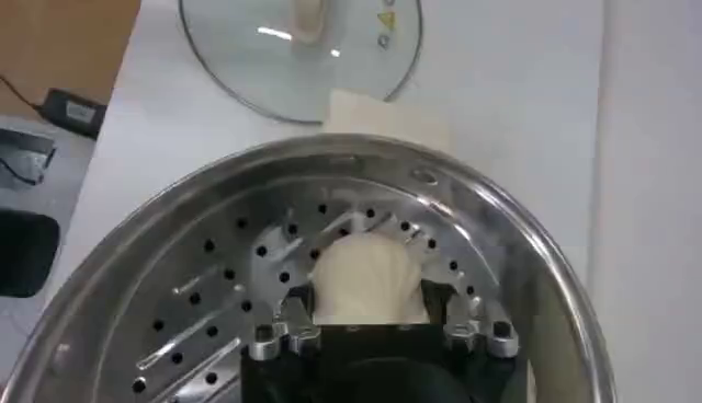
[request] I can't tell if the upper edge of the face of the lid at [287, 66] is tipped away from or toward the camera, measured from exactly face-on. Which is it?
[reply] Away from the camera.
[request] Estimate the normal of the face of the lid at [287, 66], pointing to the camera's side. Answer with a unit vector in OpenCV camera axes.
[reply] x=0.18, y=-0.13, z=-0.97
